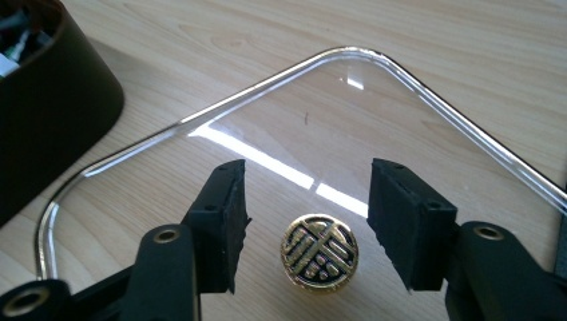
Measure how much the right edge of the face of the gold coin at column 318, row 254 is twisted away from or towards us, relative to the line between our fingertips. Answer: 5 degrees towards us.
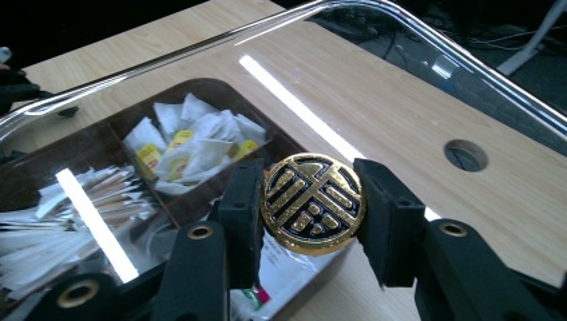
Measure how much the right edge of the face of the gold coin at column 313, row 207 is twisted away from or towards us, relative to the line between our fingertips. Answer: 6 degrees towards us.
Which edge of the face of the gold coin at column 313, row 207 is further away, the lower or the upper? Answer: The upper edge.
